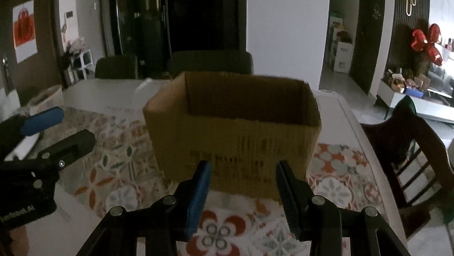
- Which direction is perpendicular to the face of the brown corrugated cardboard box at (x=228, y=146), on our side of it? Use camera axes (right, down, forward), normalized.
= (-0.25, 0.60, -0.76)
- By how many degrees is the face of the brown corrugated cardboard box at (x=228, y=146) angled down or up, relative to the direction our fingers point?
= Down by 19 degrees
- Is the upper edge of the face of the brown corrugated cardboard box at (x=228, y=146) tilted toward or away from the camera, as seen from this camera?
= Toward the camera
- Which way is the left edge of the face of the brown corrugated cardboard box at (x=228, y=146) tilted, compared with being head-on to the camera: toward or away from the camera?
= Away from the camera
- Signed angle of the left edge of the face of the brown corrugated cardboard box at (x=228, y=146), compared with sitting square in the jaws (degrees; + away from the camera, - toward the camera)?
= 10
